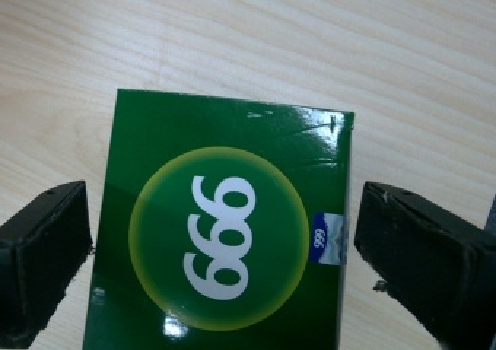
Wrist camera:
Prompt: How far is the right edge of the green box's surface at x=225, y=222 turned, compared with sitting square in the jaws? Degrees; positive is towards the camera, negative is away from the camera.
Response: 4

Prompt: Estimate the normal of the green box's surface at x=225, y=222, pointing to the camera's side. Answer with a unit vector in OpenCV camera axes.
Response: [0.11, -0.08, -0.99]

